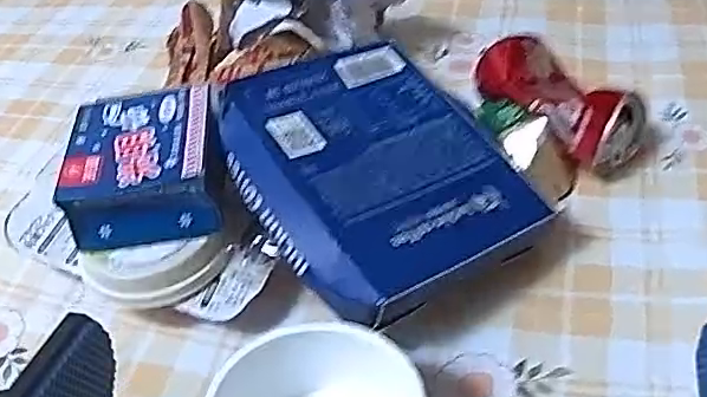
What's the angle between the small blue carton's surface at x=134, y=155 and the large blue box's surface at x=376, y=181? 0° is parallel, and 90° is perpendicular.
15°
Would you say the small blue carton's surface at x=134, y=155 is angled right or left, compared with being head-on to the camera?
left
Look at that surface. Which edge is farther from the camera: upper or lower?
the upper edge
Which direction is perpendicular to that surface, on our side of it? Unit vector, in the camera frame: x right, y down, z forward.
x=-0.10, y=-0.73, z=-0.68
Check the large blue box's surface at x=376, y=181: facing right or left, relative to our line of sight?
right
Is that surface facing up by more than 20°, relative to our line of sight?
yes
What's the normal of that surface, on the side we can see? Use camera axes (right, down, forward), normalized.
x=0.14, y=-0.65, z=-0.75
